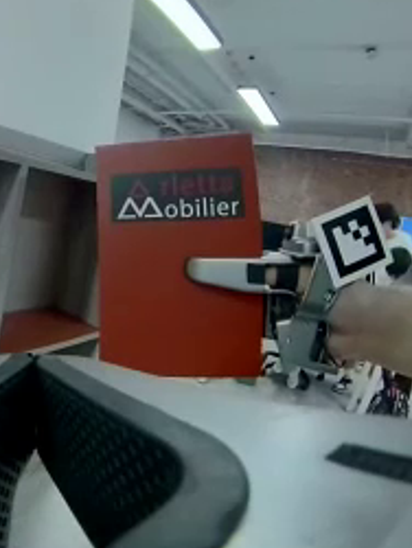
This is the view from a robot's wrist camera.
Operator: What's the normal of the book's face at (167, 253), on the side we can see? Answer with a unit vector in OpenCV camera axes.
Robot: x=0.20, y=0.11, z=-0.97
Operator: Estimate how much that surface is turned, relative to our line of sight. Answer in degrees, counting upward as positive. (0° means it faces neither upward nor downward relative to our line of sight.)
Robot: -3
